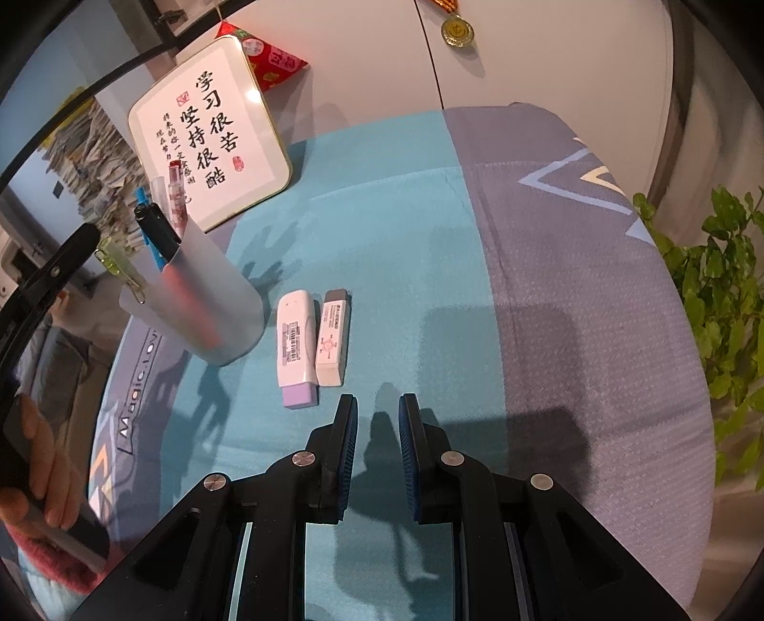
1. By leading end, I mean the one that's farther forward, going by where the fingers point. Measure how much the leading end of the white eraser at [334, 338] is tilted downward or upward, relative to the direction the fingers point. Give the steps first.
Ends: upper [338, 288]; lower [330, 387]
Axis, lower to upper (right, down, forward): (0.00, -0.86, 0.51)
Fingers: (-0.01, -0.20, 0.98)
Result: Upward by 48°.
